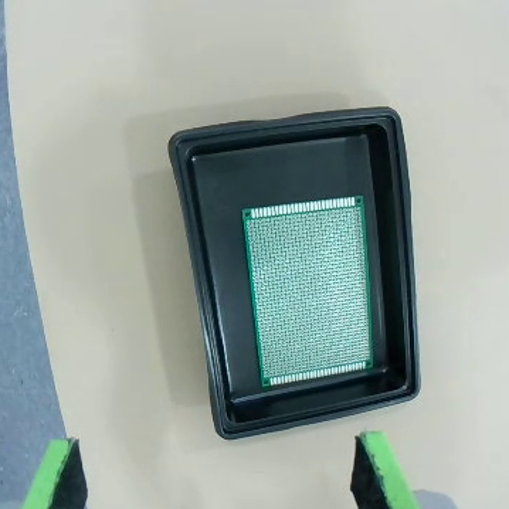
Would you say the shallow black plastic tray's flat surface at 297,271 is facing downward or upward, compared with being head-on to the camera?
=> down
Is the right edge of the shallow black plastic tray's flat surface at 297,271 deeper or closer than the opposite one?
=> deeper
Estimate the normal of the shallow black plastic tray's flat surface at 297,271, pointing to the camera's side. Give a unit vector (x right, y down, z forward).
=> x=0.17, y=0.16, z=-0.97
